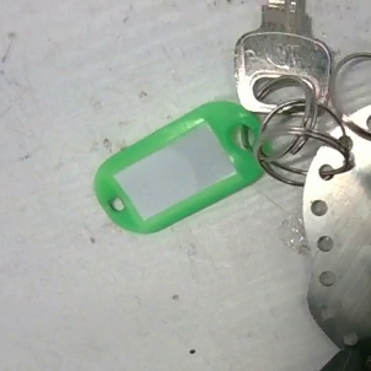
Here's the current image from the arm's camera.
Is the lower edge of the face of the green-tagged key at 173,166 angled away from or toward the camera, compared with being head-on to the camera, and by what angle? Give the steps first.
Normal (right, down, forward): x=-0.33, y=0.04, z=-0.94
Result: 0°

